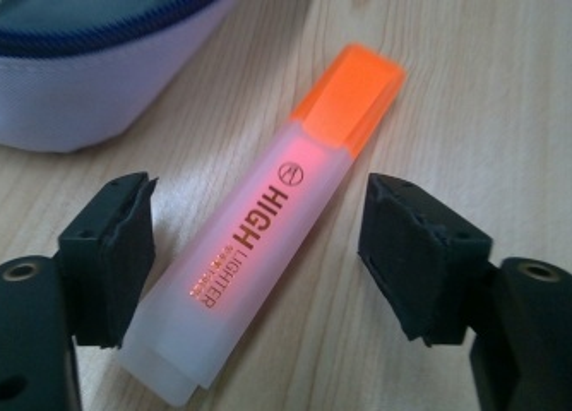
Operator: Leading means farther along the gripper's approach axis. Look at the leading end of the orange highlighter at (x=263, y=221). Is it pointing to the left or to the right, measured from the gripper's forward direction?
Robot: Right
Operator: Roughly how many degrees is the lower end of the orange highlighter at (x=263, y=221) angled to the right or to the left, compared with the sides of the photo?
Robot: 36° left
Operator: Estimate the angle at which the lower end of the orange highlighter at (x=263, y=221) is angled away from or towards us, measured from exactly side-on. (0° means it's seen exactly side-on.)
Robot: 28° towards
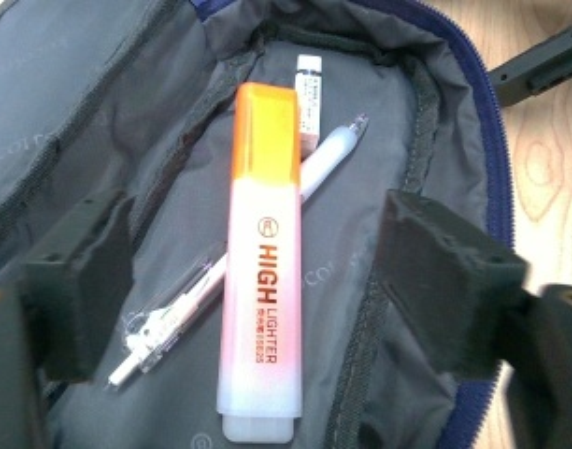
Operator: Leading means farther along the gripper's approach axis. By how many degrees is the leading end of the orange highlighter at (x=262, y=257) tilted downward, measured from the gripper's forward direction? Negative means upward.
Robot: -54
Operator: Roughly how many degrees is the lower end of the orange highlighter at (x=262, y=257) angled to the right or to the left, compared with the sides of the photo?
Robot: 2° left
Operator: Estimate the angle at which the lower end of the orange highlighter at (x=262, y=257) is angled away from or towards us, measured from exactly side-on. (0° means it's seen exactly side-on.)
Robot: 17° towards
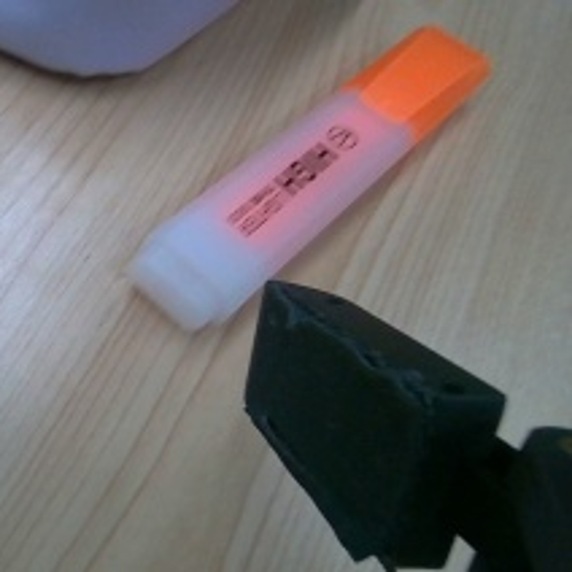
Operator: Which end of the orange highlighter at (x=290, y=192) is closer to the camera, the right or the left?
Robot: Left
